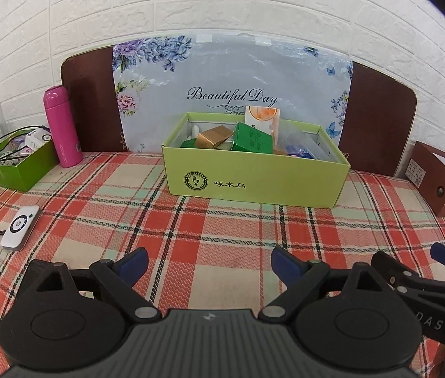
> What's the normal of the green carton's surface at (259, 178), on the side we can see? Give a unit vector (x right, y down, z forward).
(-0.09, 0.62, -0.78)
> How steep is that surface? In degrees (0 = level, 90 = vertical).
90 deg.
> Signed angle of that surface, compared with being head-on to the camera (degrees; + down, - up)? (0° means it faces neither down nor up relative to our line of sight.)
36
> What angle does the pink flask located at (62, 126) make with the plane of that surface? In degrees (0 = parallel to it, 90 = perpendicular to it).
5 deg.
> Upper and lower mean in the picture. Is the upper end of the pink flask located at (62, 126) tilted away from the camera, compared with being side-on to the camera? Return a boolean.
False
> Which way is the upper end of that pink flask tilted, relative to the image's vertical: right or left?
Left.
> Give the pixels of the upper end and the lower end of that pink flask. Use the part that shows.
(54, 86) and (72, 166)
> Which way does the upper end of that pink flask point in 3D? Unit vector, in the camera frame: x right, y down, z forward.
(0.04, -0.83, -0.55)
